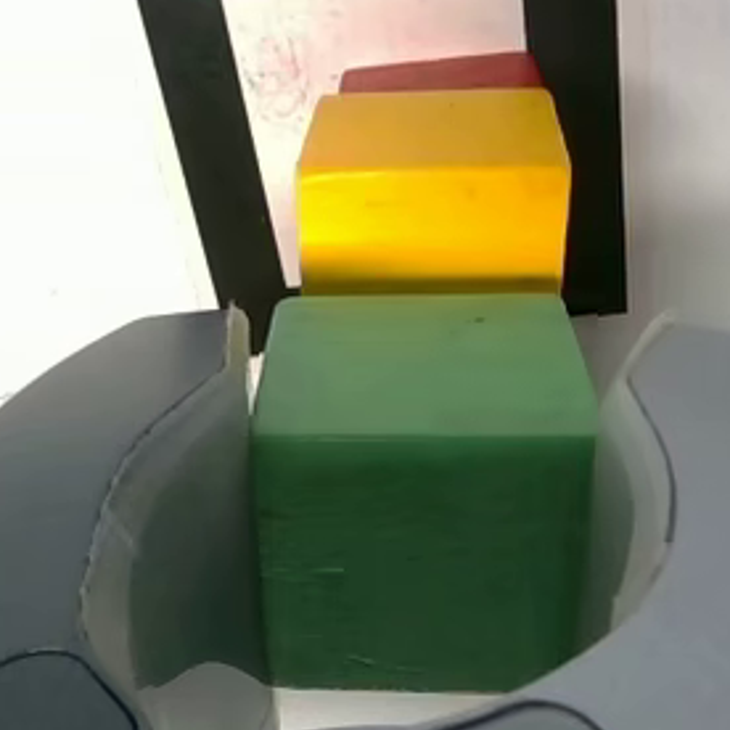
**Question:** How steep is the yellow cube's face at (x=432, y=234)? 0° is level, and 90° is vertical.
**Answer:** 5°

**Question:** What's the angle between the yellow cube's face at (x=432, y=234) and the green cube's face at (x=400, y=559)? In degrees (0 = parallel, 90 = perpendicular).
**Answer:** 5°

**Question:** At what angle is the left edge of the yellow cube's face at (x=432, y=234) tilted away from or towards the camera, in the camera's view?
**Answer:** away from the camera by 1°

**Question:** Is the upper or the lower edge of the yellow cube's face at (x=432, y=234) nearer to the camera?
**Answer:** the upper edge

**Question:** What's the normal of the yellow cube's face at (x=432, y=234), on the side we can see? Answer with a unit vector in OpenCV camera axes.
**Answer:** (-0.07, 0.45, -0.89)

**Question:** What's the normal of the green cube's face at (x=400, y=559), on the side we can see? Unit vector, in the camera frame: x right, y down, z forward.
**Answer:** (-0.08, 0.37, -0.93)

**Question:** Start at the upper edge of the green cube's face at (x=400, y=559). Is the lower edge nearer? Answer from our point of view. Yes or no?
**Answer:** no

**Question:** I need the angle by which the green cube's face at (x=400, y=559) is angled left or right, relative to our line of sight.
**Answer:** left by 4°

